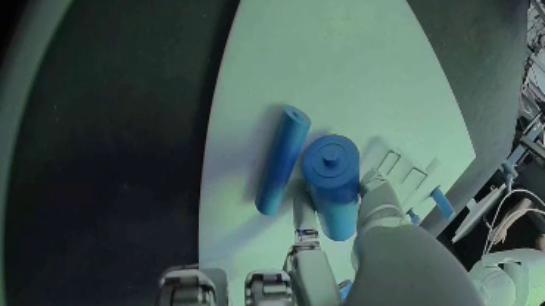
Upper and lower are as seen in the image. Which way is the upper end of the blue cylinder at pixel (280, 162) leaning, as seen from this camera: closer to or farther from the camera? Closer.
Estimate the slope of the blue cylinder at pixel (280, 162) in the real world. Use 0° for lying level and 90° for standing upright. 0 degrees.
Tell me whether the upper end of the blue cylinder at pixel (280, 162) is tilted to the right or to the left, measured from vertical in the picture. Right.
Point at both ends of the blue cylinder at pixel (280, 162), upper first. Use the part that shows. (300, 111) and (263, 213)
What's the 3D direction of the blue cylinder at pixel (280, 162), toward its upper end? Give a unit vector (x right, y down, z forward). (0.34, -0.82, -0.46)
